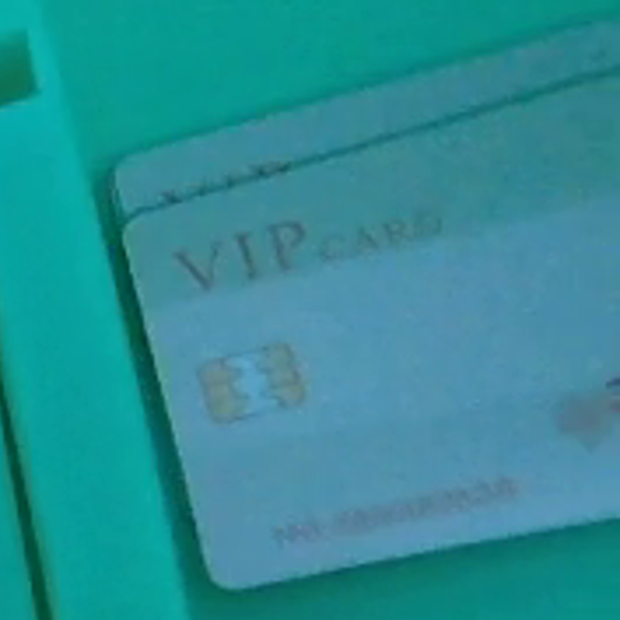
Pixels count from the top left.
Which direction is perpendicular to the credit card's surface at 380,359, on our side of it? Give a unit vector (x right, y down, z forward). (0.14, -0.34, -0.93)
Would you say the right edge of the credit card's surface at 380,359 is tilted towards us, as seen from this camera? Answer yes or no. no
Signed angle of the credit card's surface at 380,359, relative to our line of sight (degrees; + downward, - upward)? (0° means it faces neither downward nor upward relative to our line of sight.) -19
